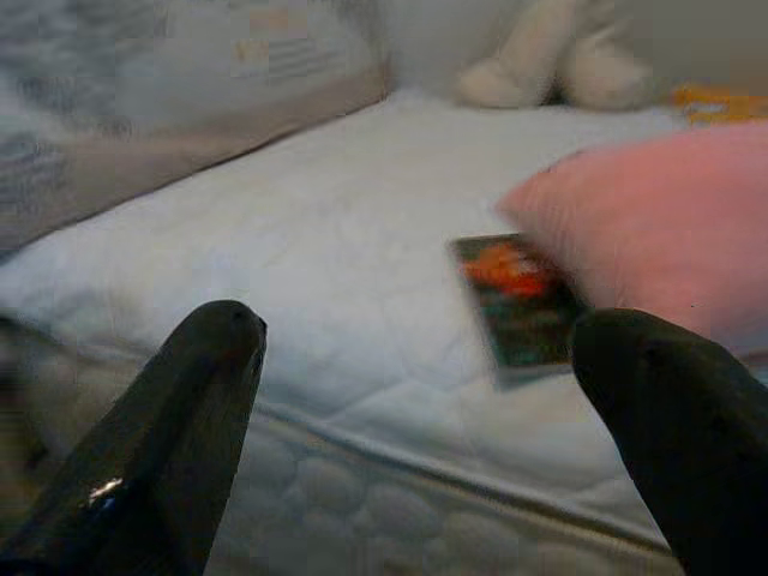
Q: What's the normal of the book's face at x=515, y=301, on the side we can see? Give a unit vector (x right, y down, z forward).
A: x=-0.12, y=-0.82, z=-0.56
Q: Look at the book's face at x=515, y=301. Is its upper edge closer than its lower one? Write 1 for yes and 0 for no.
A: 0
